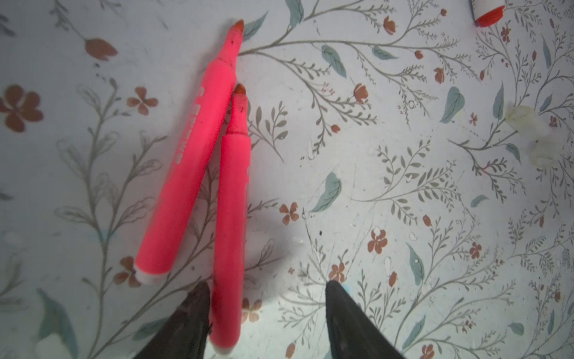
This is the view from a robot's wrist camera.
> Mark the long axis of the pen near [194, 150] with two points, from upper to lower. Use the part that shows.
[241, 19] and [146, 284]
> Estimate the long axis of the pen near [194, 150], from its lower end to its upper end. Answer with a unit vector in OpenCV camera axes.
[0.30, -0.94, 0.13]
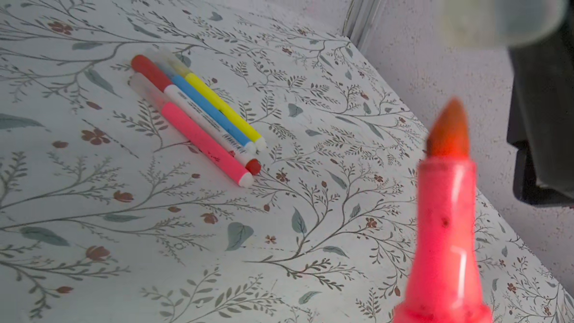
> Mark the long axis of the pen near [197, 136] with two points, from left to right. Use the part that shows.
[131, 76] and [251, 185]
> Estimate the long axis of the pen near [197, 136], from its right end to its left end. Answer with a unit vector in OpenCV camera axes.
[-0.67, -0.59, 0.46]
